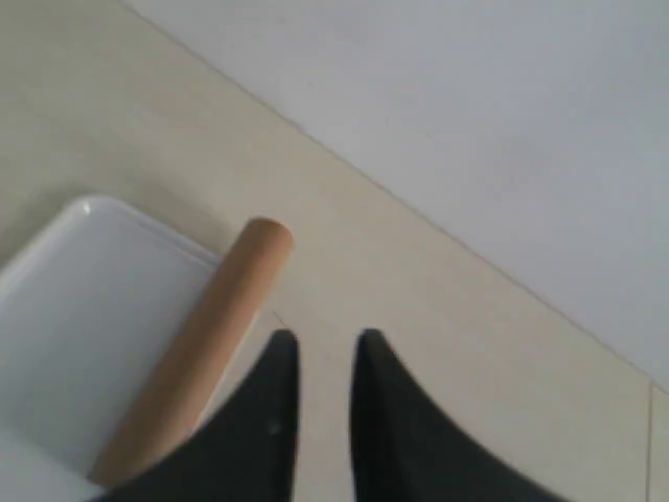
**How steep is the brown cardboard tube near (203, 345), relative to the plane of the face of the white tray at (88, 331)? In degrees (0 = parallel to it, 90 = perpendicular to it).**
4°.

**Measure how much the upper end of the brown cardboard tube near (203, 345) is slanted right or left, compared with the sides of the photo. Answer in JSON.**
{"direction": "right", "degrees": 30}

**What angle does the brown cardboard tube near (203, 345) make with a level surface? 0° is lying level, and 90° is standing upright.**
4°.

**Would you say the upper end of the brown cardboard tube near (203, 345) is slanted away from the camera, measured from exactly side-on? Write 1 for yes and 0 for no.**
1

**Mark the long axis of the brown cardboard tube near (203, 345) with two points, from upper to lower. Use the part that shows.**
(275, 221) and (116, 494)

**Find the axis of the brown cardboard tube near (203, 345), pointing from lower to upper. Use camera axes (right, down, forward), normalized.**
(0.35, -0.75, 0.56)

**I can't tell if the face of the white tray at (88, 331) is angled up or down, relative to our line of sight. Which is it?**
Up.

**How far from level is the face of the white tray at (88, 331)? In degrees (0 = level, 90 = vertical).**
1°.

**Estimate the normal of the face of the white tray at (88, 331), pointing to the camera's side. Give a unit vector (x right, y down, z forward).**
(0.42, -0.47, -0.78)

